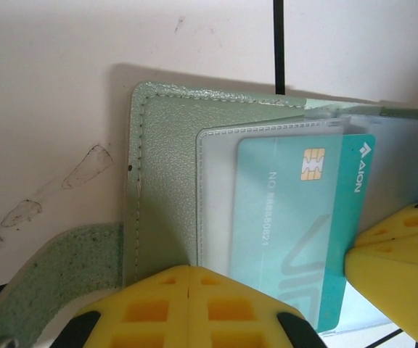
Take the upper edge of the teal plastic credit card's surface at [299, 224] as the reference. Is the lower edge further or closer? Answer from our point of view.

Further

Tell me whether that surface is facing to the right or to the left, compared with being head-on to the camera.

Right

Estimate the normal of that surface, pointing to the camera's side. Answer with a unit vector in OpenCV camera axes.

(0.40, 0.24, -0.89)

